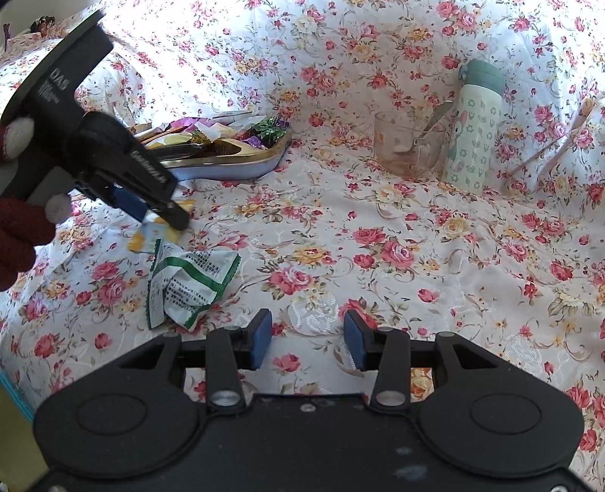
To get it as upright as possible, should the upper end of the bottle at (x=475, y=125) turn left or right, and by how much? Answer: Turn it 1° right.
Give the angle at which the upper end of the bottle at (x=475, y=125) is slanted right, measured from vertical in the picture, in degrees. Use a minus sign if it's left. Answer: 10
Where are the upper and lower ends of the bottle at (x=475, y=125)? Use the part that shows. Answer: (x=484, y=61) and (x=461, y=189)
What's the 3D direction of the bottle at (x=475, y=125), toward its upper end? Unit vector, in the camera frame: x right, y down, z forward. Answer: [0.14, -0.91, -0.40]
